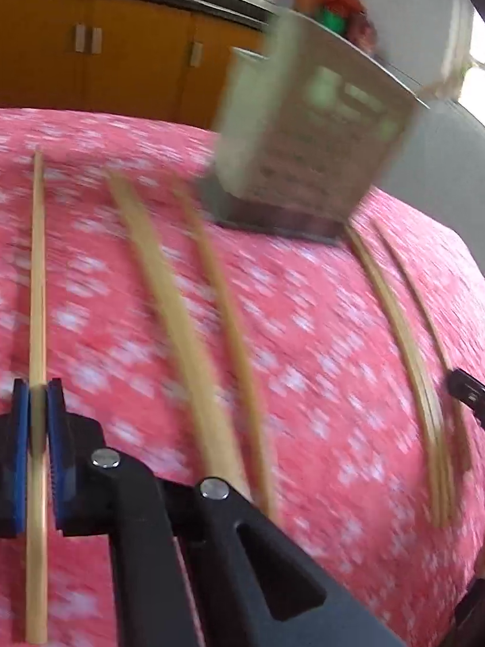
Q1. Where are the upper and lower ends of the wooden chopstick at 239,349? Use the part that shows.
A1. 176,181 and 269,524

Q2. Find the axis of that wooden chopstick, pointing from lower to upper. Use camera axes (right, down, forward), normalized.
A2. [-0.29, -0.83, 0.48]

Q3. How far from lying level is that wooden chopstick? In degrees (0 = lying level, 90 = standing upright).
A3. 0 degrees

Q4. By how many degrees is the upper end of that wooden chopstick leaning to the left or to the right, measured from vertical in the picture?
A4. 15 degrees left

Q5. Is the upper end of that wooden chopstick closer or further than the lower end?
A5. Further

